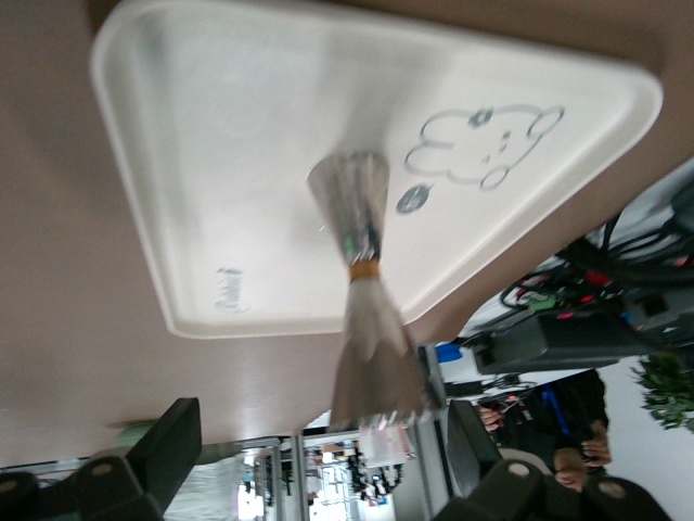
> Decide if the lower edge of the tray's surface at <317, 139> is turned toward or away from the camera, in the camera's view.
Away.
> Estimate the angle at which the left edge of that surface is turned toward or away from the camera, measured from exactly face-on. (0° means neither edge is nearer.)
8 deg toward.
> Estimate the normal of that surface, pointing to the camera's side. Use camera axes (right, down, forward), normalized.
x=0.13, y=0.89, z=-0.43
